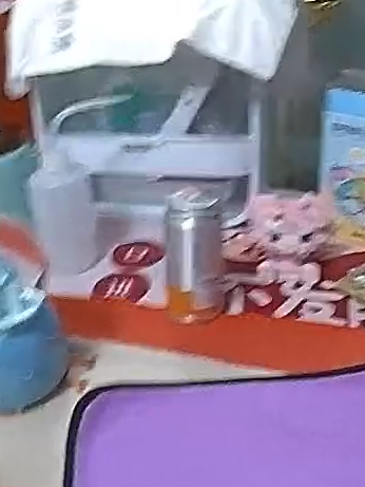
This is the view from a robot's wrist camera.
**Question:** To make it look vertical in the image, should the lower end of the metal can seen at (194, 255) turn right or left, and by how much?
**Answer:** Turn it 1 degree right

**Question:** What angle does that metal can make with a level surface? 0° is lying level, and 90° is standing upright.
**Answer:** 82 degrees

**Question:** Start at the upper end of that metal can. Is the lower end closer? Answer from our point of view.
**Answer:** No

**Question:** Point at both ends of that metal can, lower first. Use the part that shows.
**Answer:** (193, 322) and (194, 188)

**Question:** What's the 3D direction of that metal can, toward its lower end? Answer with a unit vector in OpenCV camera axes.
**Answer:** [0.00, 0.93, 0.37]

